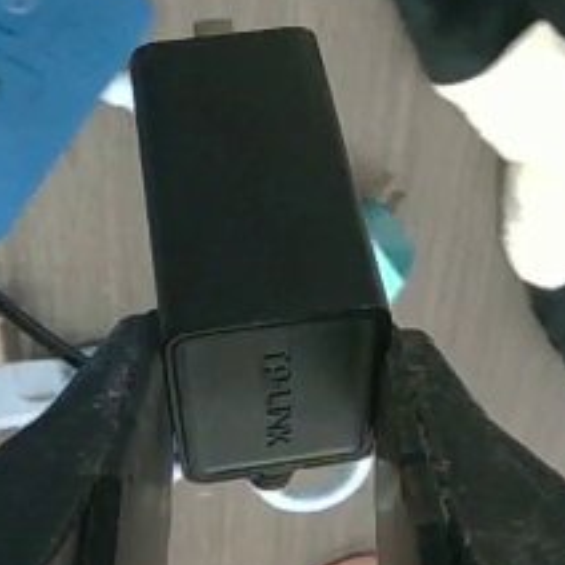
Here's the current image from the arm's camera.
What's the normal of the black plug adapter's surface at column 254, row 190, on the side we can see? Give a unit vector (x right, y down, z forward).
(0.04, -0.60, -0.80)
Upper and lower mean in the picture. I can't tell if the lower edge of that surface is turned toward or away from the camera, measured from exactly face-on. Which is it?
Toward the camera
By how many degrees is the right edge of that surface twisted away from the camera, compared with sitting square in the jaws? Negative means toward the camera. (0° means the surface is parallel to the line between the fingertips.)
2
